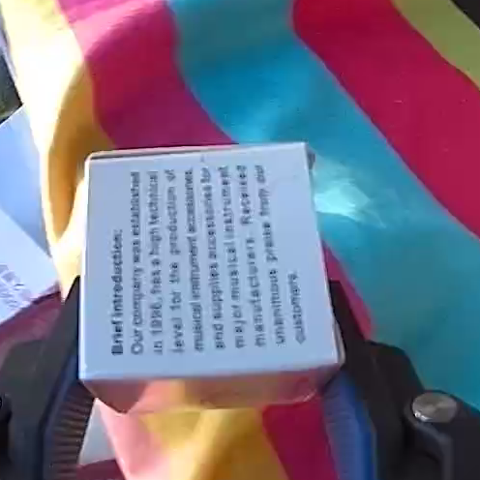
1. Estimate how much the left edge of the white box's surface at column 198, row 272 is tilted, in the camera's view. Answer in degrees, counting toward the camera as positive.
-5
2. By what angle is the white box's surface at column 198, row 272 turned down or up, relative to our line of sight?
26° up
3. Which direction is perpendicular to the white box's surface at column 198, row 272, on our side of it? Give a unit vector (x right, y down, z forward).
[-0.02, -0.49, -0.87]
